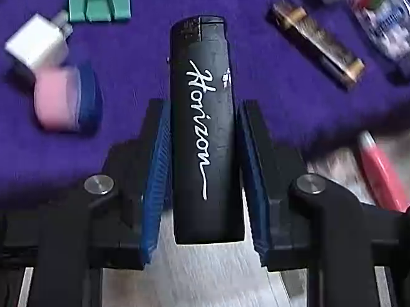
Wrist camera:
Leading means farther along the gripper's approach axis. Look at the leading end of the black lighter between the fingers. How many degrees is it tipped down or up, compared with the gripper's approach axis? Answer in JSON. {"direction": "up", "degrees": 44}
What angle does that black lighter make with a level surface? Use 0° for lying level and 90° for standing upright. 9°
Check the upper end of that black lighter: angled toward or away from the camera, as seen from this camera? Away
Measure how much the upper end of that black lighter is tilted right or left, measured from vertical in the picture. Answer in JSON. {"direction": "left", "degrees": 3}
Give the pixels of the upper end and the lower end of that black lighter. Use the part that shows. x=196, y=15 and x=209, y=244
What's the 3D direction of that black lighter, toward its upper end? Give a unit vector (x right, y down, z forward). x=-0.06, y=-0.98, z=0.17
